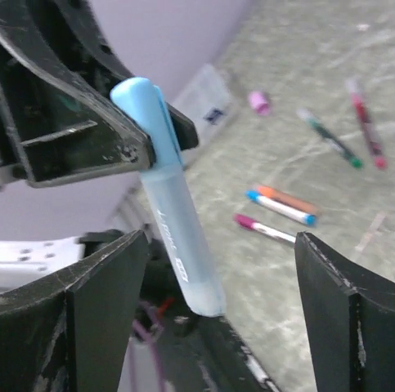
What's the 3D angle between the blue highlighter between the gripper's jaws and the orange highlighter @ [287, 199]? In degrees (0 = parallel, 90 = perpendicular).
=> 77°.
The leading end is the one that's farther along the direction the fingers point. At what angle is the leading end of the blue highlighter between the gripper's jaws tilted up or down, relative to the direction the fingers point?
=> Up by 53°.
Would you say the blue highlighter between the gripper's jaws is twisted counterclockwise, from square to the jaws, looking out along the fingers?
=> Yes.
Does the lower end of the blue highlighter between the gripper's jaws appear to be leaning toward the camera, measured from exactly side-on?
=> No.
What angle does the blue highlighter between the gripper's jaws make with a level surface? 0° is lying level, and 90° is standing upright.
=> 41°.
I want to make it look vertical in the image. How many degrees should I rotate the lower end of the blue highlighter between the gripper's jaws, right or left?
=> Turn it left by 16°.
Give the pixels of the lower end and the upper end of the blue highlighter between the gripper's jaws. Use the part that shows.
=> [209, 319] and [140, 75]
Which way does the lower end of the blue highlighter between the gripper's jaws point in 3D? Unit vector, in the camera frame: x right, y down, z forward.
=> (0.25, 0.95, 0.20)
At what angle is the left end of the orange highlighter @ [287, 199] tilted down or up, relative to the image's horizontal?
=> Up by 22°.
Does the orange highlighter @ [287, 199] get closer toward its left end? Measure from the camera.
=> No.
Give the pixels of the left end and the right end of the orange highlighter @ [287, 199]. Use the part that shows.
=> [256, 187] and [317, 211]
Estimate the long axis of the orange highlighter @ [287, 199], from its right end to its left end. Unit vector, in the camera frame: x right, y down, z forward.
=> (-0.51, -0.27, 0.81)
